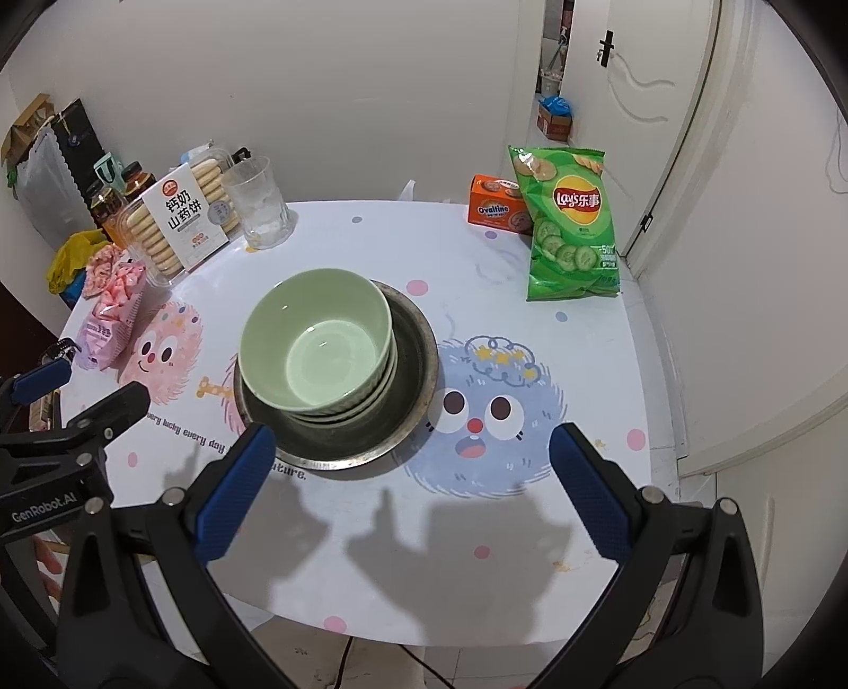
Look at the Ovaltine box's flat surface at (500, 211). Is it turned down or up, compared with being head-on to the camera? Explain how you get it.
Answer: Normal (right, down, forward): x=-0.27, y=0.85, z=-0.46
Result: down
